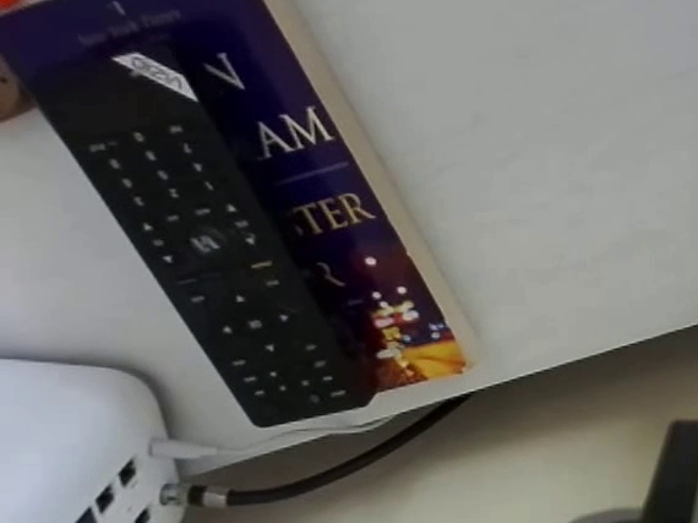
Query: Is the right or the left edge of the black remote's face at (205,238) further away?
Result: the left edge
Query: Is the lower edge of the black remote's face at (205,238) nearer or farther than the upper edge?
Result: farther
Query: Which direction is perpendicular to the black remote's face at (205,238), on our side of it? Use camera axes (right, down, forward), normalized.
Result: (-0.32, 0.46, -0.83)
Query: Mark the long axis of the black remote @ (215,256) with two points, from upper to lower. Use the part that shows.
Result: (80,61) and (331,423)
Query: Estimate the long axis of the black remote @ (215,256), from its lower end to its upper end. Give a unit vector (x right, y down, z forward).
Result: (-0.45, -0.84, -0.30)
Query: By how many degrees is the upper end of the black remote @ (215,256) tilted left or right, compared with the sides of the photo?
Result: left by 35 degrees
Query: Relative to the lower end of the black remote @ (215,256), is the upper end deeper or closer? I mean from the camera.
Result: closer
